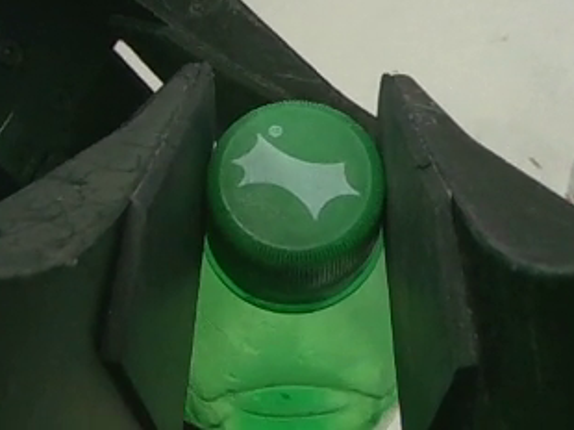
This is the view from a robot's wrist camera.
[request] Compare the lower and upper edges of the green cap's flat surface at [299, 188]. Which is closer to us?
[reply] The lower edge.
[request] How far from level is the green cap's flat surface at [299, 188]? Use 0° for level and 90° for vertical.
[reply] 11 deg.
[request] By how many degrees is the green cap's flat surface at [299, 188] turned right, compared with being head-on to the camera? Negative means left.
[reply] 0
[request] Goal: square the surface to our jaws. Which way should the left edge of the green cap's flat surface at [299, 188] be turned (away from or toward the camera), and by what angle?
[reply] 0 deg.
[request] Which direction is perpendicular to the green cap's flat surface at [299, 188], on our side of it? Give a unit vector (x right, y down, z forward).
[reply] (-0.02, -0.31, -0.95)
